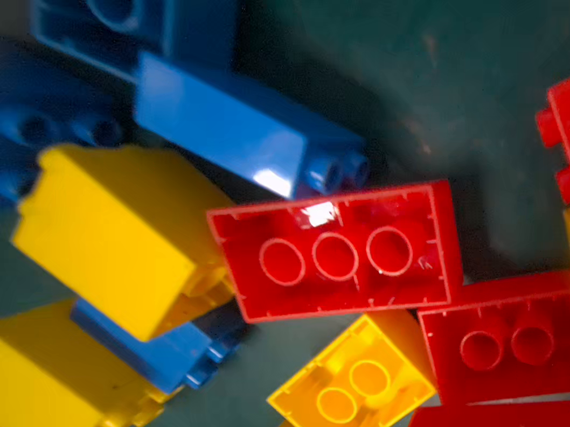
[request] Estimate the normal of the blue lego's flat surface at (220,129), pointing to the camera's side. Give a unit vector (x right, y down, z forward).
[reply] [-0.55, 0.18, -0.82]
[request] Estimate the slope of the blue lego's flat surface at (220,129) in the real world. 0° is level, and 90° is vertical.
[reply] 1 degree
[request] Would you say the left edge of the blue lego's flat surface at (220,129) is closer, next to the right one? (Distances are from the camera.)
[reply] no
